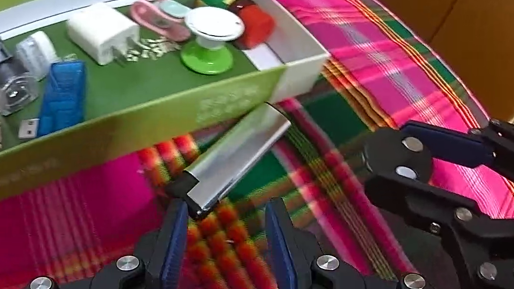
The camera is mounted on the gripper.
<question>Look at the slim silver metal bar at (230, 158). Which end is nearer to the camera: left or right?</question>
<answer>the left end</answer>
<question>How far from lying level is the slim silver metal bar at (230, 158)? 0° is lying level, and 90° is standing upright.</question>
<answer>1 deg</answer>
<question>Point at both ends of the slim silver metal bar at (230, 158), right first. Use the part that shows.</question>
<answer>(278, 109) and (181, 206)</answer>
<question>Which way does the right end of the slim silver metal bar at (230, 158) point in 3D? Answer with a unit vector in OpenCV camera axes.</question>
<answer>x=0.56, y=-0.59, z=0.58</answer>
